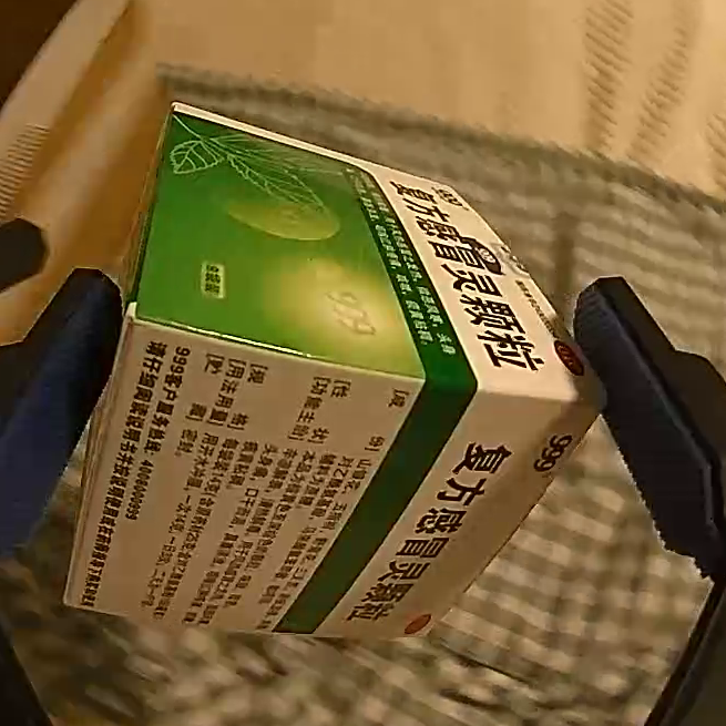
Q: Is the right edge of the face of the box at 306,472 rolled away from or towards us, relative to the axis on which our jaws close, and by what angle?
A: away by 9°
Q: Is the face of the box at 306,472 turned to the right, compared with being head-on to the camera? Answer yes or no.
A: yes
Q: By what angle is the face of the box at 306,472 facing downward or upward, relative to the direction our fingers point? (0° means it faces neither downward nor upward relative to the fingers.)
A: down by 2°
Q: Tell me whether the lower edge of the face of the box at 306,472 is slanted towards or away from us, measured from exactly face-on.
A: away
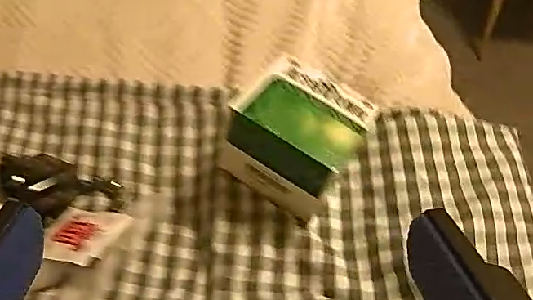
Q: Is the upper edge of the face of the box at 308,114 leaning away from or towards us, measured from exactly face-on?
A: away
